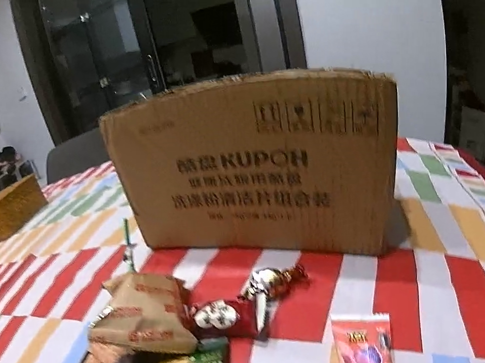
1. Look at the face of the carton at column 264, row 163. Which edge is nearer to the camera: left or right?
the right edge
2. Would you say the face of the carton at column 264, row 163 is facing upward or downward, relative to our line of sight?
downward
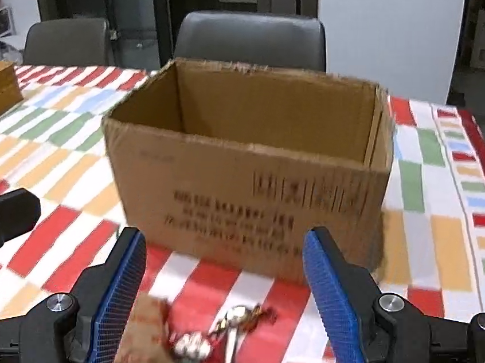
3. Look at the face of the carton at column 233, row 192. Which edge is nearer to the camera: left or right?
the right edge
